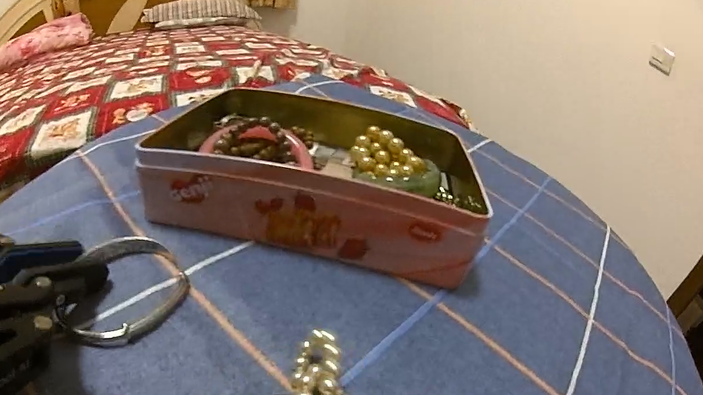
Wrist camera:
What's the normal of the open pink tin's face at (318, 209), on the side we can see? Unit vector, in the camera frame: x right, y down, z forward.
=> x=-0.11, y=0.41, z=-0.91
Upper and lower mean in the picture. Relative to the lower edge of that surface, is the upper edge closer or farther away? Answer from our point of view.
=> Closer.
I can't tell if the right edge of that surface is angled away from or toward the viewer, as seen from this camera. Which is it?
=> Toward the viewer.
